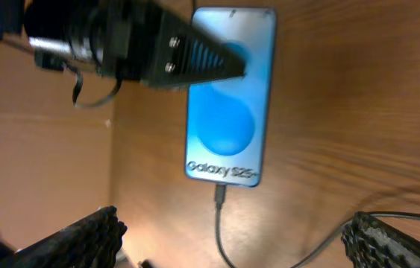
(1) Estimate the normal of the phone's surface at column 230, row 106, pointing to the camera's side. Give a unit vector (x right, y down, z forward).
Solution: x=-0.36, y=0.13, z=-0.92
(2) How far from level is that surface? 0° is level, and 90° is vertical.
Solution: 34 degrees
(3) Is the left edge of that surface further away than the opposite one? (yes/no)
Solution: Yes
